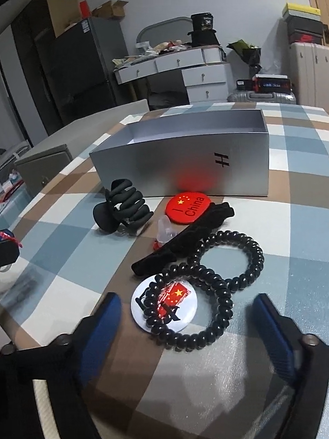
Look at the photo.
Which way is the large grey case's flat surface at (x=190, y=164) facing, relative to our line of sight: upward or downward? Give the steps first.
Normal (right, down, forward): [-0.31, 0.66, -0.68]
Result: Down

